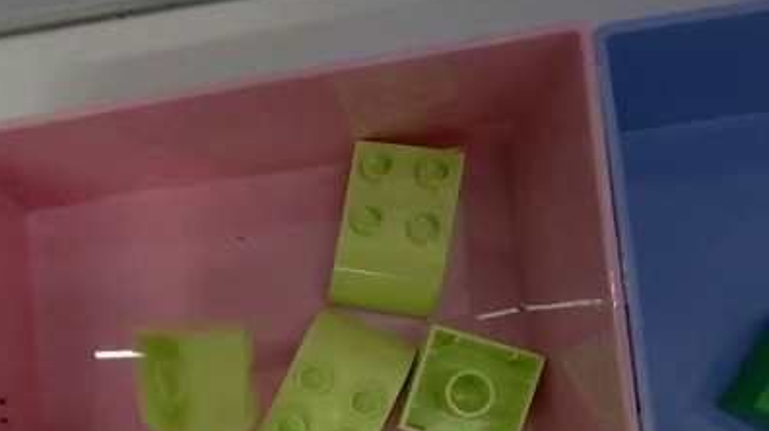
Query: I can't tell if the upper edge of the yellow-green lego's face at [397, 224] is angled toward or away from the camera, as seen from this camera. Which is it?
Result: Away
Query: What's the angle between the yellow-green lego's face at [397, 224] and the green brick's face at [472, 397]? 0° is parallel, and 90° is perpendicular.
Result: 6 deg
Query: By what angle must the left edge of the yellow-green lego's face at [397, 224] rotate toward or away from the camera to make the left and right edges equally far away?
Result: Turn it 7 deg away from the camera
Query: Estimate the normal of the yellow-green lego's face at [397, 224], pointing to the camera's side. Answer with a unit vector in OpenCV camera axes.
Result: (0.10, -0.23, -0.97)
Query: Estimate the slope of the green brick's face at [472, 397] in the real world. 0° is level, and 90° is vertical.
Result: 4 deg
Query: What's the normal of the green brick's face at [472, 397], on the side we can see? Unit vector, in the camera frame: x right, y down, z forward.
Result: (0.04, -0.31, -0.95)
